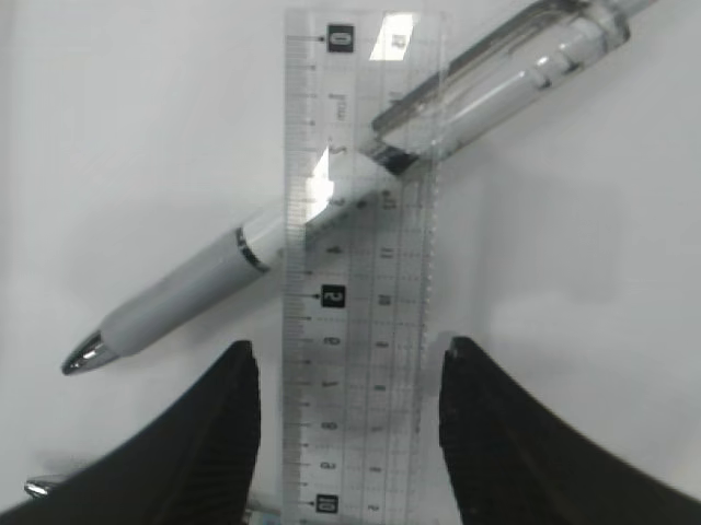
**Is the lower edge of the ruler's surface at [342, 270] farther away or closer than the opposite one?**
farther away

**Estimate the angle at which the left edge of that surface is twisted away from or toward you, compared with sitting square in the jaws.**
away from me by 3°

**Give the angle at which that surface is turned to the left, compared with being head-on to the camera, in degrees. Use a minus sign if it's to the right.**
3

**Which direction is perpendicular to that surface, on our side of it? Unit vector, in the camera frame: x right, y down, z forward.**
[-0.03, 0.24, -0.97]

